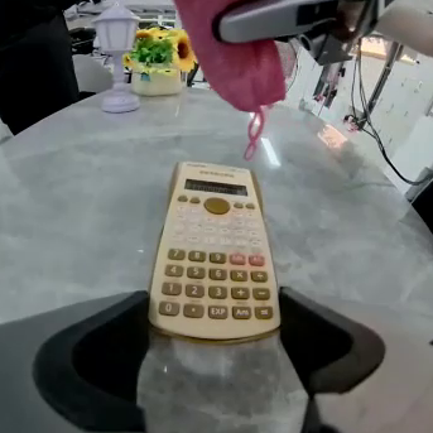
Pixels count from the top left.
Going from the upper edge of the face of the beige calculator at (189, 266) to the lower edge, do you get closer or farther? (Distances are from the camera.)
Closer

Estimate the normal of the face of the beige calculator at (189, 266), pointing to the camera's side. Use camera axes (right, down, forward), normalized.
x=0.16, y=-0.68, z=-0.72

